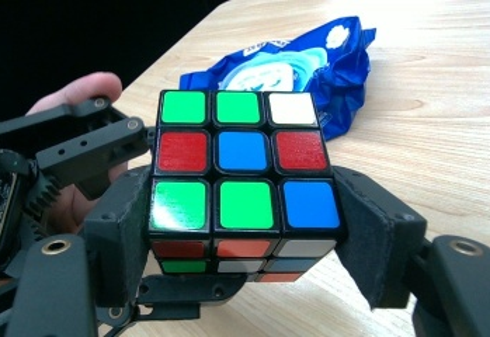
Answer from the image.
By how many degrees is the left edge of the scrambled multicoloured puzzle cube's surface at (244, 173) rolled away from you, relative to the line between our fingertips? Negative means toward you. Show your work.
Normal (right, down, forward): (0.12, -0.51, -0.85)
Line between the fingertips: (0.99, 0.01, 0.11)
Result: -2
